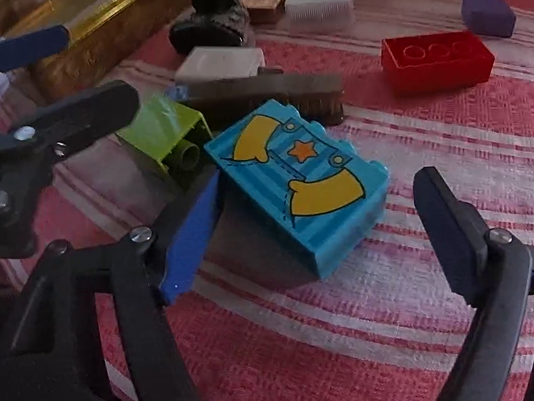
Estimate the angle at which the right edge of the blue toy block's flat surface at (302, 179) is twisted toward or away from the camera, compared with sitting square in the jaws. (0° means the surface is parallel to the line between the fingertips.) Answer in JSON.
{"direction": "toward", "degrees": 4}
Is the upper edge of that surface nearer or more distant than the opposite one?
More distant
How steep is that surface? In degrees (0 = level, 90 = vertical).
0 deg
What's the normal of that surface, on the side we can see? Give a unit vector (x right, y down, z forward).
(-0.19, -0.49, -0.85)
